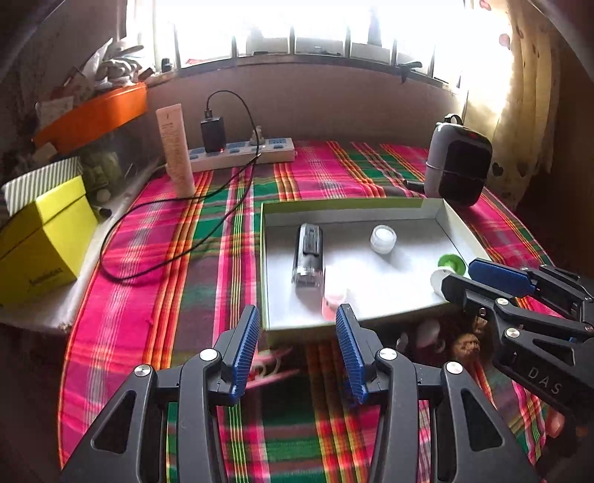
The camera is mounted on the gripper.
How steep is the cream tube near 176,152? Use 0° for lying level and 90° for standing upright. 85°
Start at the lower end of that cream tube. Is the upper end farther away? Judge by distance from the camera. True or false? False
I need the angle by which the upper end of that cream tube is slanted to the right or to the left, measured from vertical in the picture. 11° to the left
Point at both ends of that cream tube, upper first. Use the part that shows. 169,106 and 186,197
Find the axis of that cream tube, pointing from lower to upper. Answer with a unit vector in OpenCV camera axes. [0.01, -0.79, -0.62]
